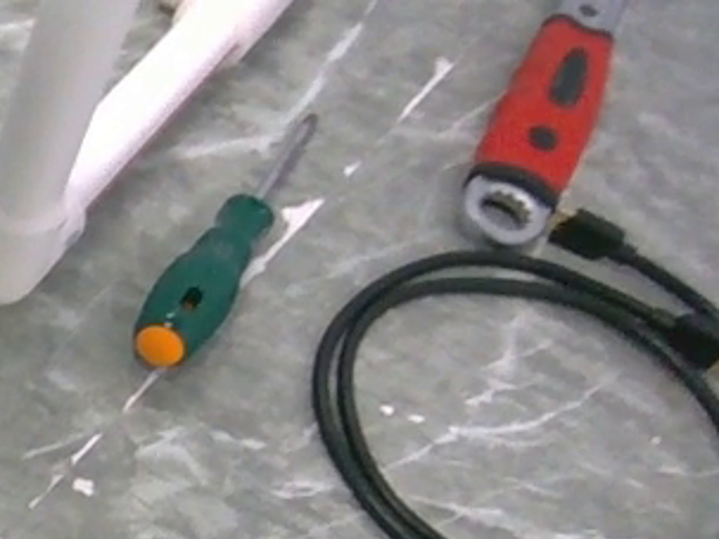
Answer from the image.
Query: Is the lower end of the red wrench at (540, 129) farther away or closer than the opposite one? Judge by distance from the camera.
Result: closer
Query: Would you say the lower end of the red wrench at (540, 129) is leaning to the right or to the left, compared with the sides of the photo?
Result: to the left
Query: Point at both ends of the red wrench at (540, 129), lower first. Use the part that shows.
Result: (491, 244) and (596, 0)
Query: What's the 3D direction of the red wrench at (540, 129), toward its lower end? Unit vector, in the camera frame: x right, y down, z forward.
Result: [-0.24, 0.66, -0.71]
